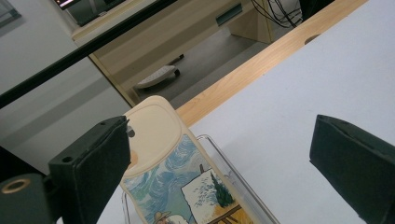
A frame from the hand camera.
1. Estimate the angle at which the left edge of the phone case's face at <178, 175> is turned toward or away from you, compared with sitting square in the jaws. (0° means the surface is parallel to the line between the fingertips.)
Away from me by 2°.
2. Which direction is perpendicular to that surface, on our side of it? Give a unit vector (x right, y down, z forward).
[-0.04, -0.24, -0.97]
